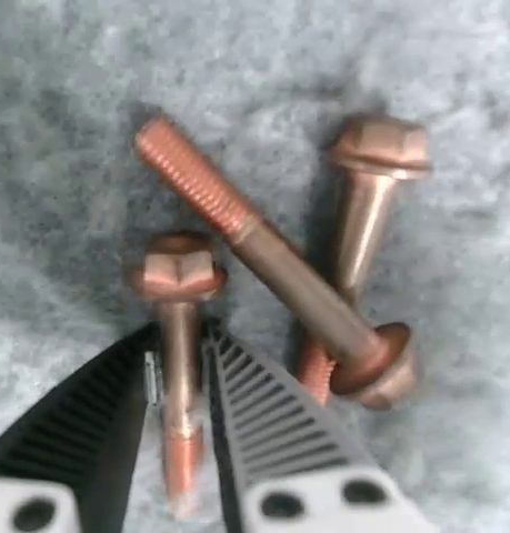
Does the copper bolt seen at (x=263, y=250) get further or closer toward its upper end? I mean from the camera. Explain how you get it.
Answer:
Ends: upper (x=143, y=127); lower (x=393, y=381)
Axis, lower to upper (right, down, forward): (-0.67, -0.68, -0.28)
Result: closer
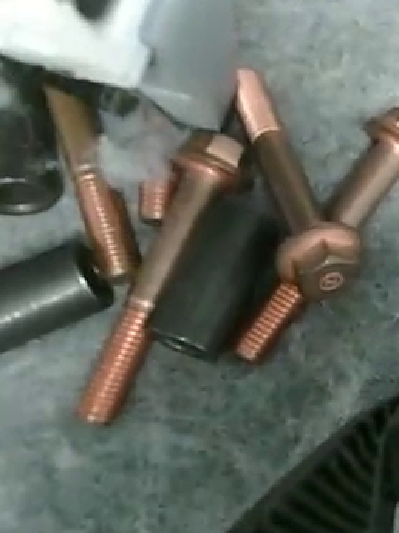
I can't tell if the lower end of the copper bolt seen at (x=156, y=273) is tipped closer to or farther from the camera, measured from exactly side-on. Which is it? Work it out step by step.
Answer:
Ends: lower (x=89, y=423); upper (x=219, y=134)
Axis, upper to lower (right, down, forward): (-0.36, 0.92, -0.16)
Result: closer
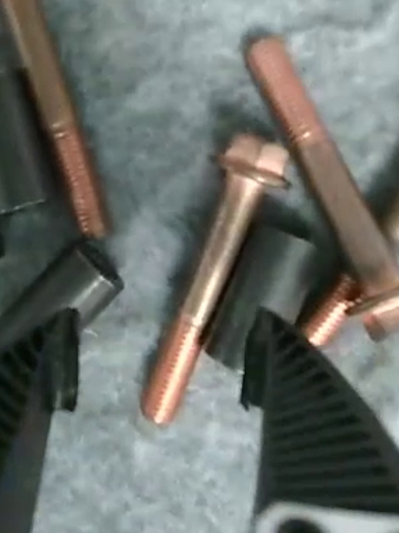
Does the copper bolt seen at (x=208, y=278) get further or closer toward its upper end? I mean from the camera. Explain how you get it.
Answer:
Ends: upper (x=265, y=140); lower (x=151, y=421)
Axis, lower to upper (right, down, forward): (0.37, -0.91, -0.19)
Result: closer
